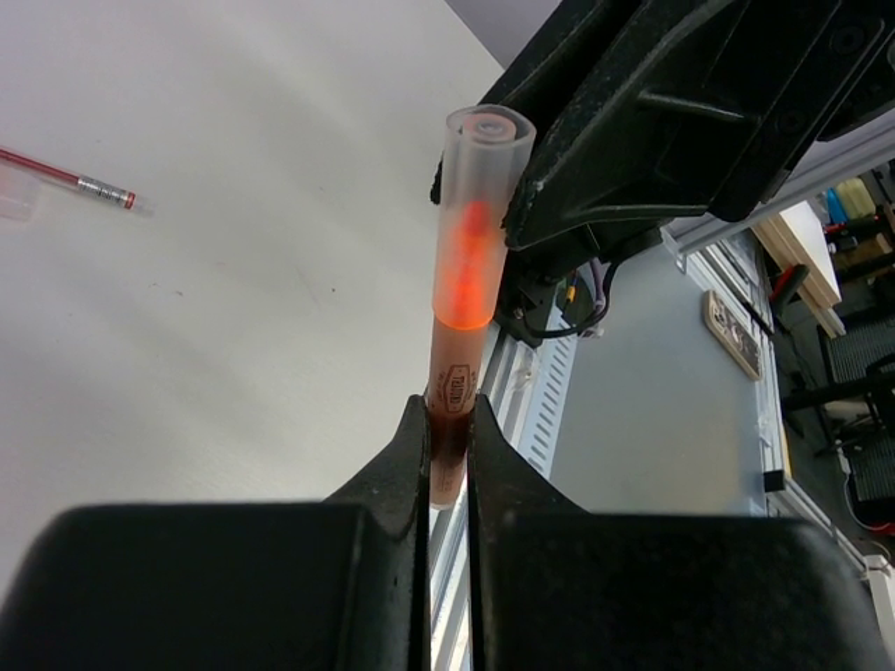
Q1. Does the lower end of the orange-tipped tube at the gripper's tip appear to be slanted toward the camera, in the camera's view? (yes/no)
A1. No.

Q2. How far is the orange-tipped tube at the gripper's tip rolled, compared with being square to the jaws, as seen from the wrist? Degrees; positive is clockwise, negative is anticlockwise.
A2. 5

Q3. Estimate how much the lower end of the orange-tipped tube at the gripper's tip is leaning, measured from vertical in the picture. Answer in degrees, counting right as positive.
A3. -7

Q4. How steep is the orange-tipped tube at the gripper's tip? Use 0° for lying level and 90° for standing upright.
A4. 49°.

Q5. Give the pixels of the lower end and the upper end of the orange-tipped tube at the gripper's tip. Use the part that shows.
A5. 439,508 and 488,105

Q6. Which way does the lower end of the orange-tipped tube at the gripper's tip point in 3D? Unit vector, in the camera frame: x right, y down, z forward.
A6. x=-0.08, y=0.76, z=0.65

